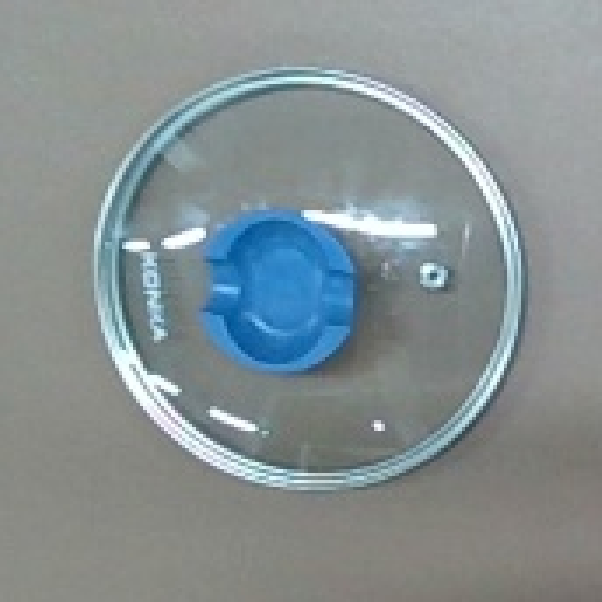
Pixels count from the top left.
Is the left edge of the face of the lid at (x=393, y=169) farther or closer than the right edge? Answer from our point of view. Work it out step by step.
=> Normal (right, down, forward): (-0.28, 0.09, -0.96)
Result: farther
